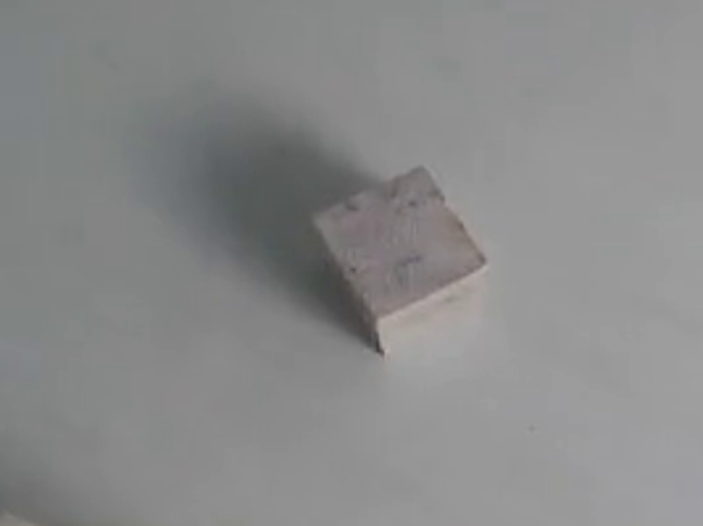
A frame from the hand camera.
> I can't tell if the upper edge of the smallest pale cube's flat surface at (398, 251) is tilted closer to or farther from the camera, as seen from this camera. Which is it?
farther from the camera
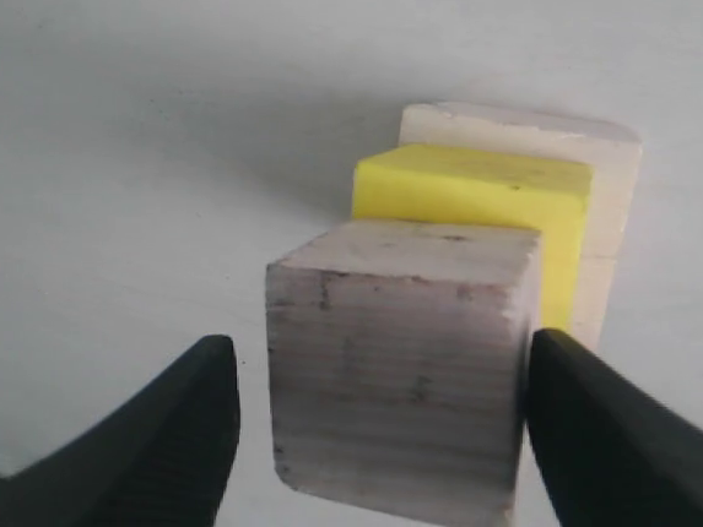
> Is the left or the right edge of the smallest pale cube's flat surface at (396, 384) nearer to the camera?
the right edge
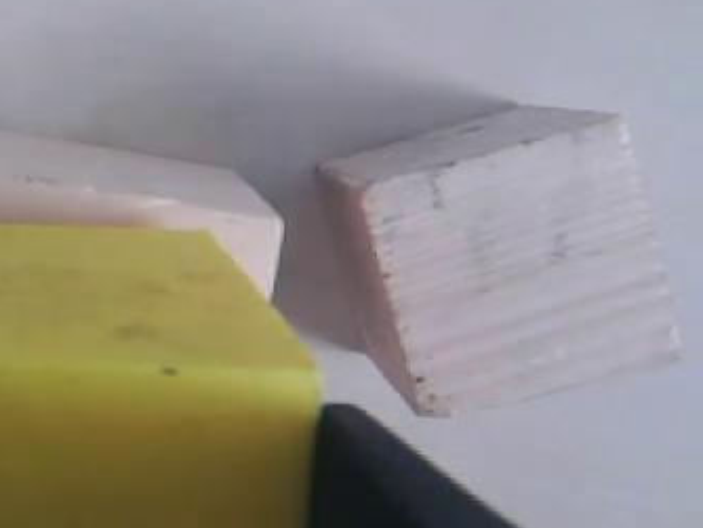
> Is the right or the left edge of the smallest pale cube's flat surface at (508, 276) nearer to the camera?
the left edge
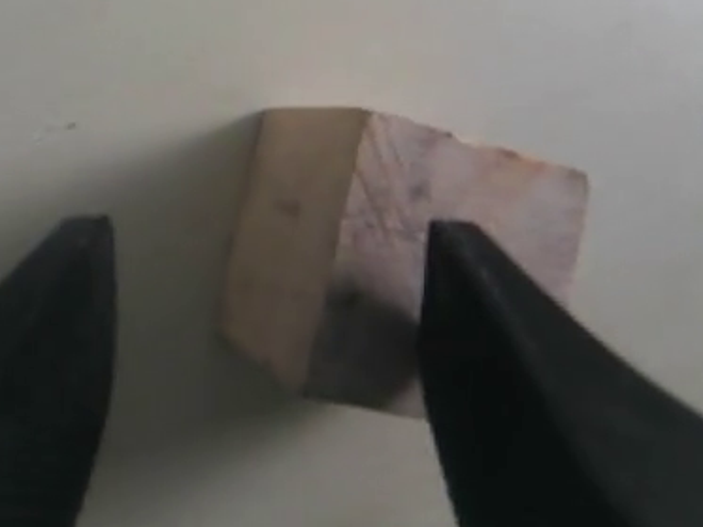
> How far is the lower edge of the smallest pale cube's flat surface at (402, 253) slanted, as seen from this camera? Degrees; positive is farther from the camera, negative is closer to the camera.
10
